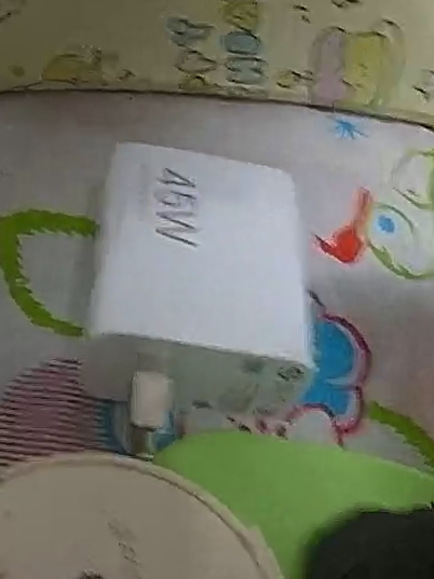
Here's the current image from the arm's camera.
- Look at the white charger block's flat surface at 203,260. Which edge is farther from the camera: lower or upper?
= upper
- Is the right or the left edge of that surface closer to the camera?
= left
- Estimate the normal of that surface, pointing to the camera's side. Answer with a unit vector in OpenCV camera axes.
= [0.25, -0.58, -0.78]
